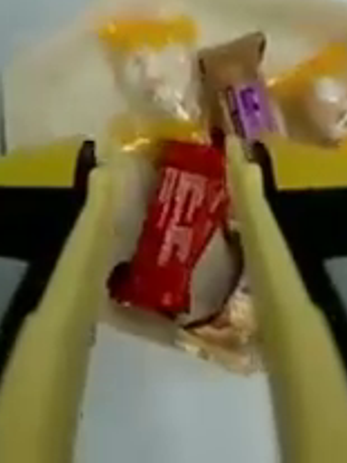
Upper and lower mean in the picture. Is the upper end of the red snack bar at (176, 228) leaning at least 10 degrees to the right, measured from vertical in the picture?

yes

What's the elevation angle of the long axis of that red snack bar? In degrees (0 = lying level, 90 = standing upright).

1 degree

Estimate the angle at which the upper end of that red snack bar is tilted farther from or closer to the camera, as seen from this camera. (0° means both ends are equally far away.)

1 degree closer

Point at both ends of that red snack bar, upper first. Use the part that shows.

(204, 144) and (147, 310)

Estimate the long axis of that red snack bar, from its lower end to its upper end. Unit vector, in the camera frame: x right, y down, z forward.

[0.30, -0.95, -0.03]

